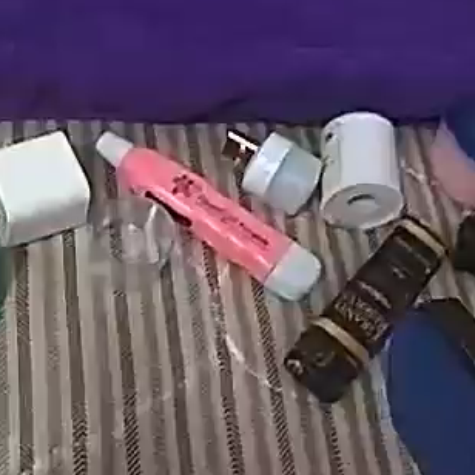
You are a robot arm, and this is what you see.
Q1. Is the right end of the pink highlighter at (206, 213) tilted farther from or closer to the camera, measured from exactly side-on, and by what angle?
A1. closer by 6 deg

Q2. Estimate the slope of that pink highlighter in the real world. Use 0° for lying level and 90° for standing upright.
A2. 1 deg

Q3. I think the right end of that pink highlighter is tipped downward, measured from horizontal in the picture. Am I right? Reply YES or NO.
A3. YES

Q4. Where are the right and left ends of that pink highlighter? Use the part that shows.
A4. (314, 288) and (98, 137)

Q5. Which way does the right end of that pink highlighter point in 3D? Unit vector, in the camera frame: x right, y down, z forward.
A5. [0.82, 0.57, -0.06]

